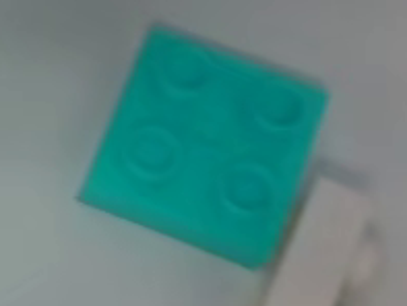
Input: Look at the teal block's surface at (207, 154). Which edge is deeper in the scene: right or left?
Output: right
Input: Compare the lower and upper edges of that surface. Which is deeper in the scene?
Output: upper
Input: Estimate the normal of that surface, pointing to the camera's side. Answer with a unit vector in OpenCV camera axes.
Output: x=0.23, y=-0.26, z=-0.94
